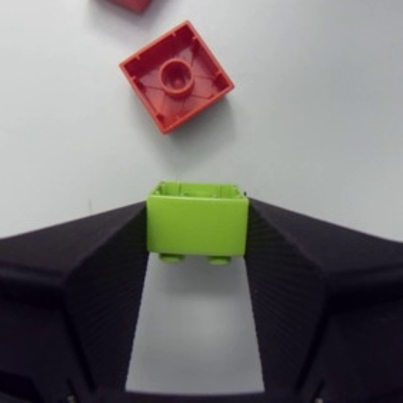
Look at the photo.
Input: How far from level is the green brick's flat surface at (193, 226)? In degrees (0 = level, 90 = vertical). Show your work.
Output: Normal (right, down, forward): (0.00, 0.24, -0.97)
Up: (0.03, 0.20, -0.98)
Result: 3°
